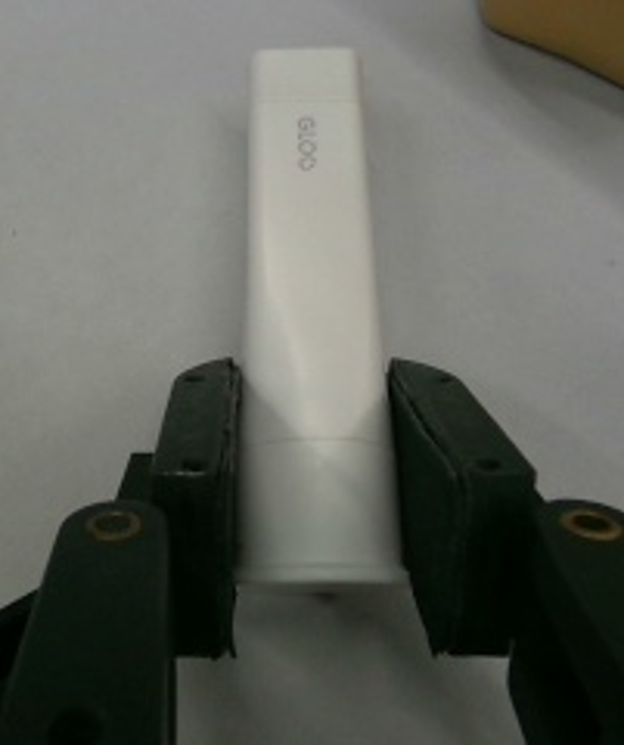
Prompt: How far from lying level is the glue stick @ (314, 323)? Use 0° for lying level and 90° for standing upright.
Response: 3°.

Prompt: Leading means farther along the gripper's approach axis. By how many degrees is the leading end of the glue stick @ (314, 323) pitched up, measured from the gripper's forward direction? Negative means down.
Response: 51

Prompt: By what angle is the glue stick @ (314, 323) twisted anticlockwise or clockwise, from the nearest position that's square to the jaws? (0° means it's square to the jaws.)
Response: 0°.

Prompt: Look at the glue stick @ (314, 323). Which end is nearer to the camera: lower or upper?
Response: Lower.

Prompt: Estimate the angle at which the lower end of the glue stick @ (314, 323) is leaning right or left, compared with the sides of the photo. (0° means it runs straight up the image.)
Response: Right by 2°.

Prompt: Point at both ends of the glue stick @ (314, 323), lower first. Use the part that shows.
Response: (323, 584) and (303, 47)

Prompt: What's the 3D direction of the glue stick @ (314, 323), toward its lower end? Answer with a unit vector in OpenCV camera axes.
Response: x=0.03, y=0.93, z=-0.37

